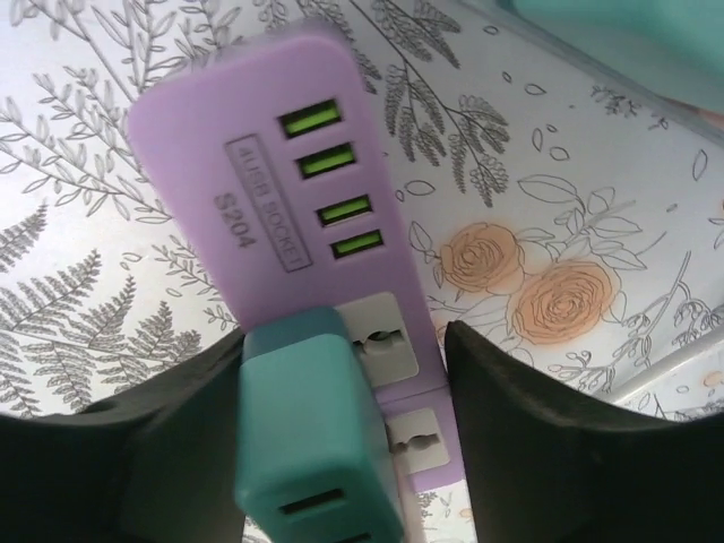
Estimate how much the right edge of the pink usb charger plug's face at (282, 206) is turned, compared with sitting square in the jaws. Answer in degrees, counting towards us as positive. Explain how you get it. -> Normal (right, down, forward): [0.09, 0.51, -0.85]
Line between the fingertips: [1.00, 0.00, -0.01]
Result: -5
